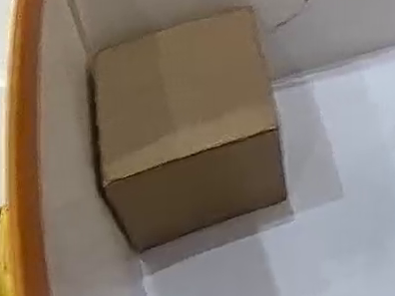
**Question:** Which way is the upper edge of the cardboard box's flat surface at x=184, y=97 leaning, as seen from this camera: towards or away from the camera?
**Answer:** Away

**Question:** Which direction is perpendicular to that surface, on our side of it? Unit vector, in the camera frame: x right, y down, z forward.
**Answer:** x=-0.10, y=-0.57, z=-0.82

